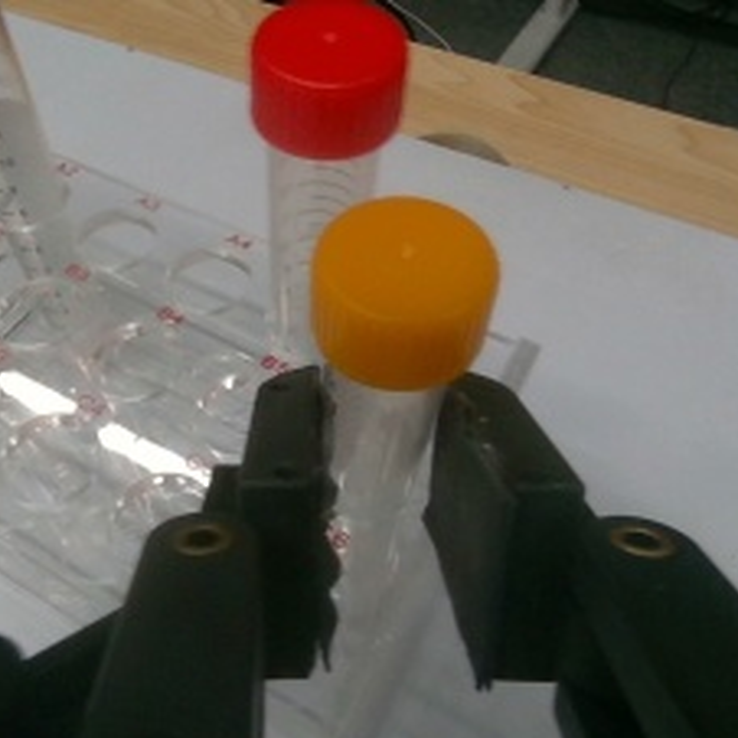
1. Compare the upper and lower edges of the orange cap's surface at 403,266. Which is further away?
the upper edge
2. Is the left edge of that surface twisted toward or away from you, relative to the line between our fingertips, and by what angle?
1° away from me
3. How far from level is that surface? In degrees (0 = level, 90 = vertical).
3°
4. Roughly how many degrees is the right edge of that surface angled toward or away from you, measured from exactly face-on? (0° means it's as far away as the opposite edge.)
7° away from me
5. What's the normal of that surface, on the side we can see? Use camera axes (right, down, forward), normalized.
x=0.06, y=-0.55, z=-0.83
